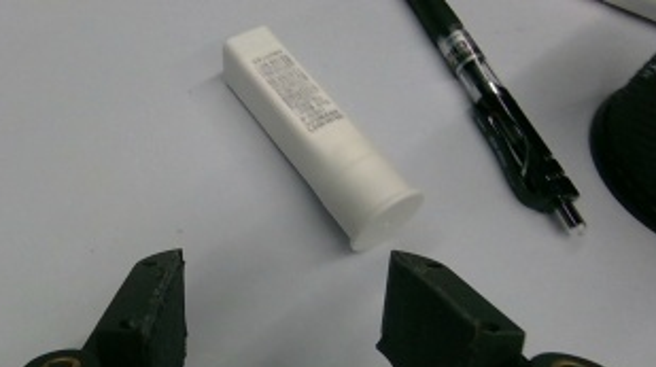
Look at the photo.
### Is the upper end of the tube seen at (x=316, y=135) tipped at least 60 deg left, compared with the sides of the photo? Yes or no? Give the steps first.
Ends: upper (x=232, y=35); lower (x=396, y=232)
Result: no

